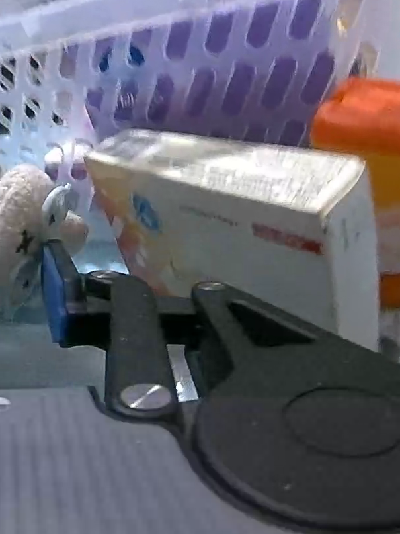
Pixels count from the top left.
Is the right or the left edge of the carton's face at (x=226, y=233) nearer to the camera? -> The right edge.
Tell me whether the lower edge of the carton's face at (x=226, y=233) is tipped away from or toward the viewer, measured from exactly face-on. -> Away from the viewer.
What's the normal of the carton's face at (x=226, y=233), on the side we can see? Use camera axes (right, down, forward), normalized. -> [-0.70, 0.51, -0.50]
